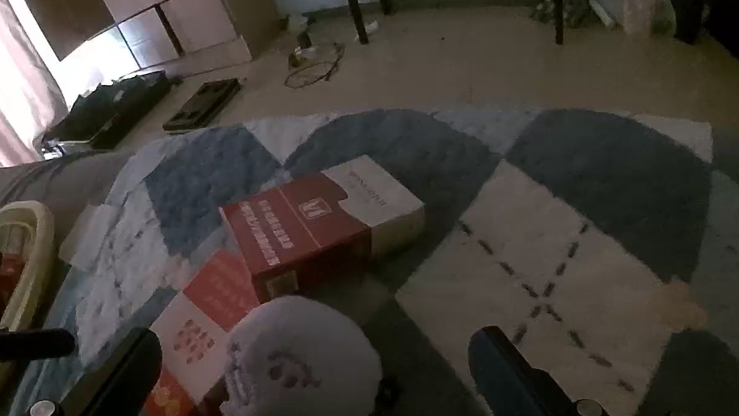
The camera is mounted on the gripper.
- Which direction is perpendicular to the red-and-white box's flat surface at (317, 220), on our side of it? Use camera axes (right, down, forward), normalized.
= [-0.06, -0.77, -0.64]
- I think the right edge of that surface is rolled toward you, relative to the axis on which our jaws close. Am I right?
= Yes.
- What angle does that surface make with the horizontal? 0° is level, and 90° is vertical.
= 13°.
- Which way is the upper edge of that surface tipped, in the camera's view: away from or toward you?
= Away from me.
